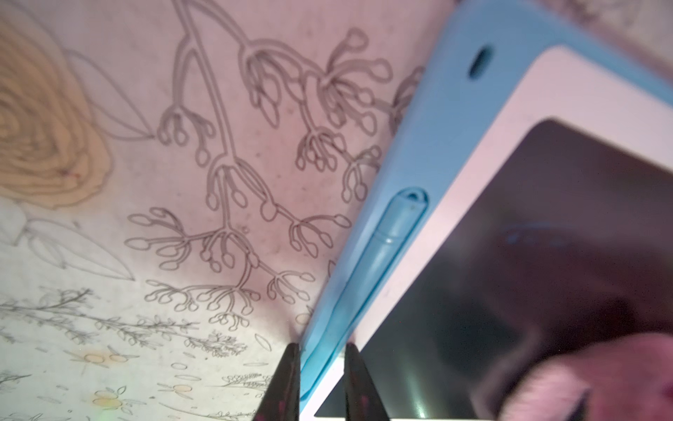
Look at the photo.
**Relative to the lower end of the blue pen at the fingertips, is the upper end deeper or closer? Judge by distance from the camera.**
Closer.

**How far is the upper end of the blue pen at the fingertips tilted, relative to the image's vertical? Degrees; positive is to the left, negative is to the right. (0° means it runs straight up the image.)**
-30

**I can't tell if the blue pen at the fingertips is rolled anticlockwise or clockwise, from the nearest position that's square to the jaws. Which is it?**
Clockwise.

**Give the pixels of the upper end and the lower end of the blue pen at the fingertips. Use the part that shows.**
(418,187) and (299,394)

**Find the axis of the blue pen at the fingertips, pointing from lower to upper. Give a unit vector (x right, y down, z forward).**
(0.33, -0.80, -0.50)

